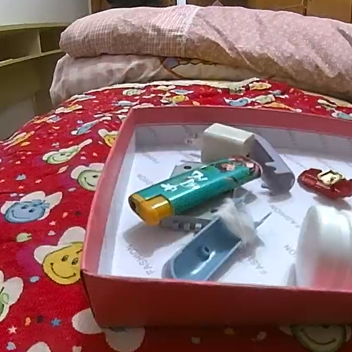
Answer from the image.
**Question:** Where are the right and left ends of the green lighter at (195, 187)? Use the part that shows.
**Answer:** (258, 162) and (133, 215)

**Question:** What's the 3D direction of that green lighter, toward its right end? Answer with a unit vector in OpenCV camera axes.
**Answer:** x=0.79, y=-0.33, z=0.52

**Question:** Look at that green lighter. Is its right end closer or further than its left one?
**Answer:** Further.

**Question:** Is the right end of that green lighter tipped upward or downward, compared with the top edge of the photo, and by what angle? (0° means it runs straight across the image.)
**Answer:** Up by 23 degrees.

